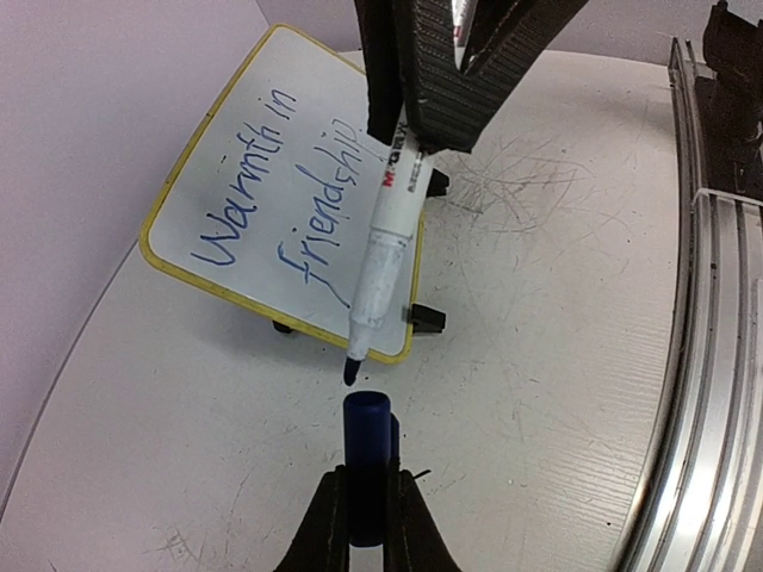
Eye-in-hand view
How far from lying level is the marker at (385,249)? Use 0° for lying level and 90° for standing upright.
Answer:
32 degrees
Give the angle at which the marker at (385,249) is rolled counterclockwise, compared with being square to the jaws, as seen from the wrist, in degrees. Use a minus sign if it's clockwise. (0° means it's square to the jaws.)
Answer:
-16
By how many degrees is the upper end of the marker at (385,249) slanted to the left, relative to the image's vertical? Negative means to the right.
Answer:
-16
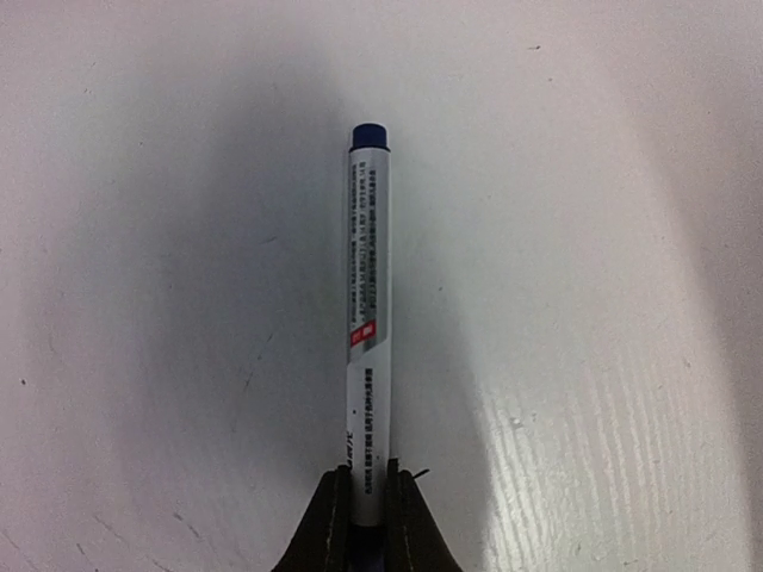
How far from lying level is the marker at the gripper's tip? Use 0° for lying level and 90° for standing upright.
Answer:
1 degree
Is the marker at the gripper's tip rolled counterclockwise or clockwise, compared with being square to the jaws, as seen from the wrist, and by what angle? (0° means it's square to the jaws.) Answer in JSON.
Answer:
{"direction": "none", "degrees": 0}
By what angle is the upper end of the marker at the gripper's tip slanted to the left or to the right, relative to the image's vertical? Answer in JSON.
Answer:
{"direction": "none", "degrees": 0}
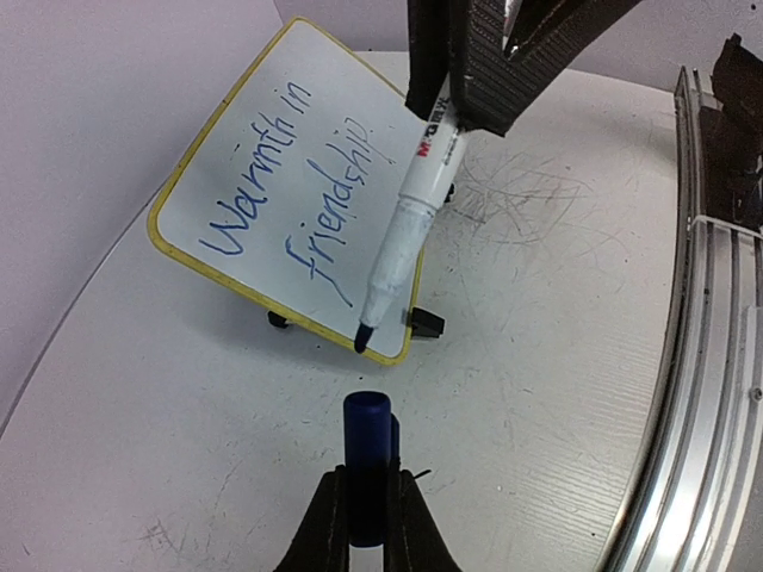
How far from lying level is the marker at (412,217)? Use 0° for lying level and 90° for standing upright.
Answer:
31 degrees
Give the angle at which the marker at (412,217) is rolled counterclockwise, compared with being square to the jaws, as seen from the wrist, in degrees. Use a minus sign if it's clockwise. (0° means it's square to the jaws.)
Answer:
-23
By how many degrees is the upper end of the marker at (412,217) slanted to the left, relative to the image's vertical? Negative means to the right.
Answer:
-22
